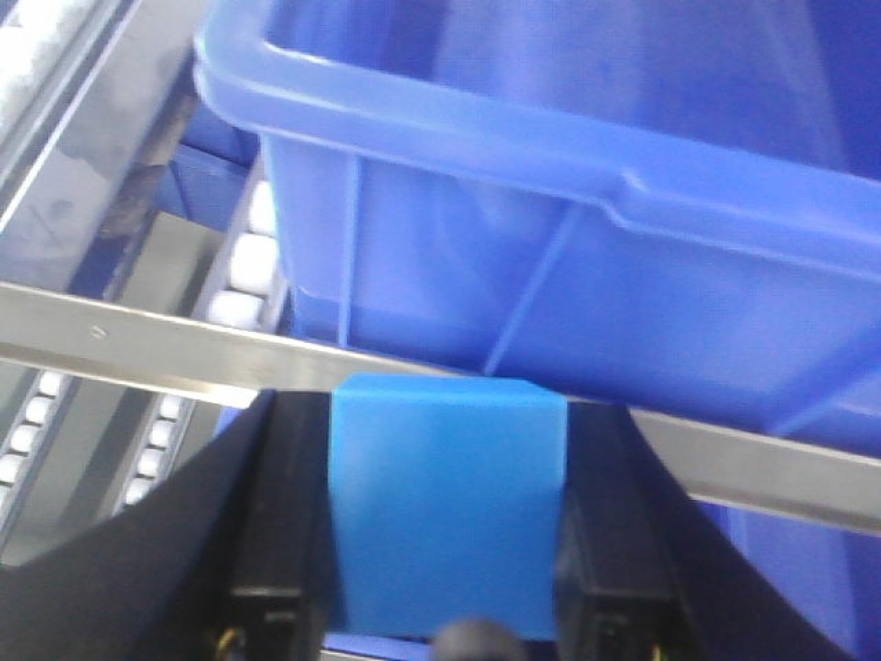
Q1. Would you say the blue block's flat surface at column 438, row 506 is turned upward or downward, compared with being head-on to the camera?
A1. Downward

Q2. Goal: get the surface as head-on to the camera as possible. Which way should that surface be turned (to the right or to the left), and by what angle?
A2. Turn it 3 degrees to the left

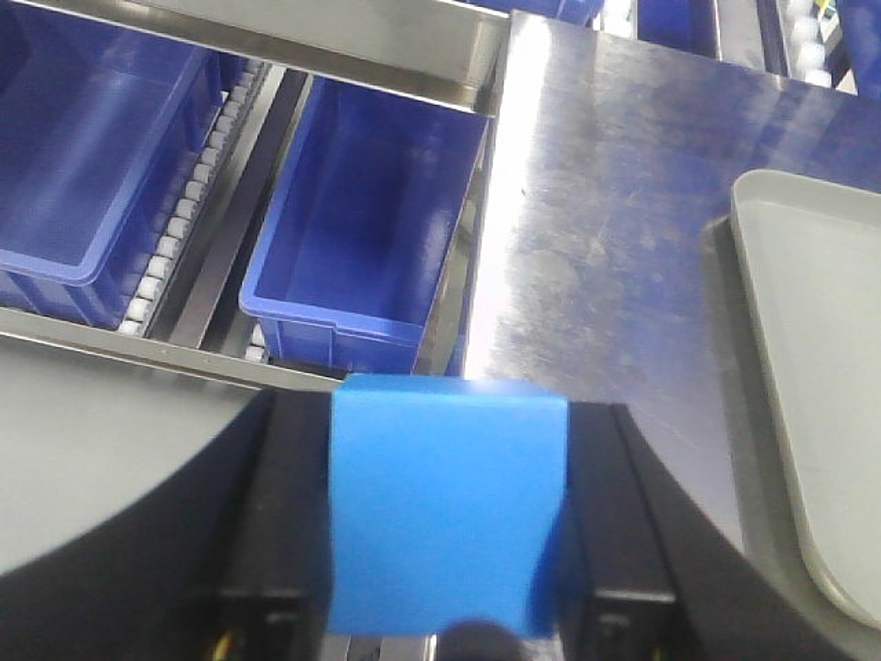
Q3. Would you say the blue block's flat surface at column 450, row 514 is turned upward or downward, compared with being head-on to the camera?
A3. Downward

